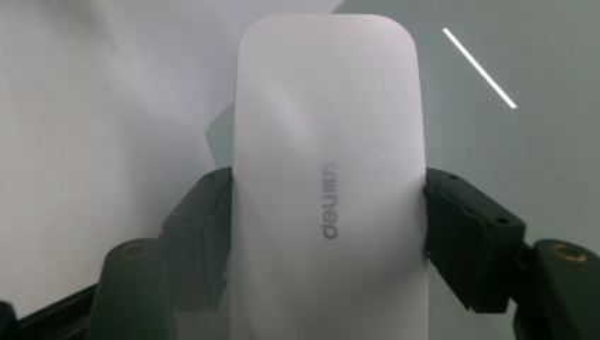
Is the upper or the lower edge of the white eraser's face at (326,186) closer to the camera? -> The lower edge.
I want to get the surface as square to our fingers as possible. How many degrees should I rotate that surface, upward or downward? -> Turn it 37 degrees downward.
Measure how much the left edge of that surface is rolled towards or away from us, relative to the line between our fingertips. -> 2 degrees away from us.
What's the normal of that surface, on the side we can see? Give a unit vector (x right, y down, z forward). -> x=-0.02, y=-0.33, z=-0.94
